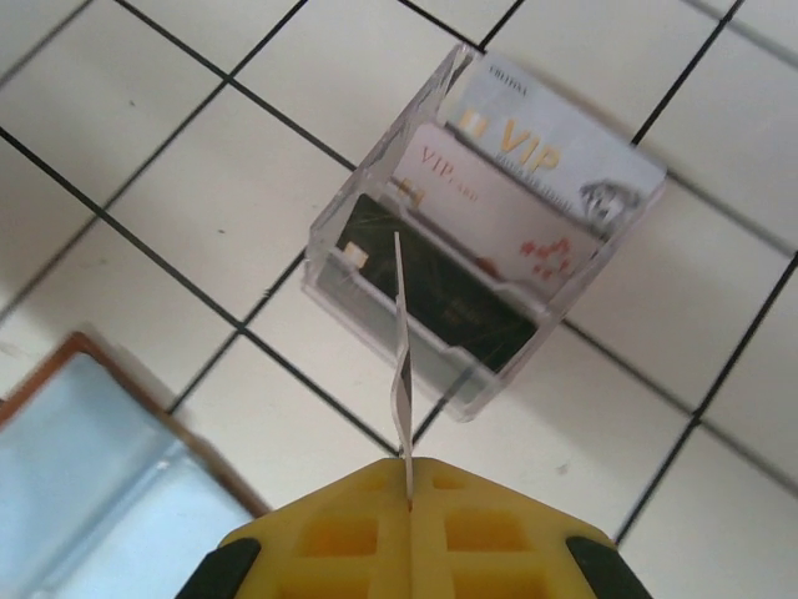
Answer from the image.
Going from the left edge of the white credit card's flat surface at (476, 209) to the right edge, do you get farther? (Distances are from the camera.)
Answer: No.
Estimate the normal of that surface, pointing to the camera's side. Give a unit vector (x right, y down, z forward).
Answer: x=-0.38, y=0.27, z=-0.88
